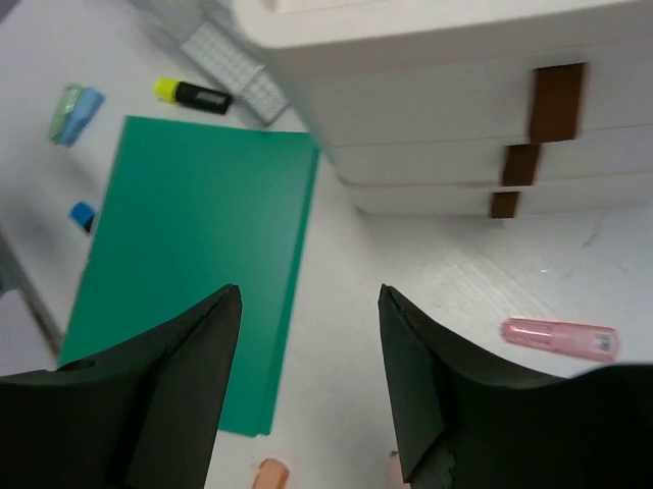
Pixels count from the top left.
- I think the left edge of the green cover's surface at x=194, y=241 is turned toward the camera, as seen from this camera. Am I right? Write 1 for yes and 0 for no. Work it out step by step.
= Normal (right, down, forward): (-0.14, -0.20, -0.97)
Result: 0
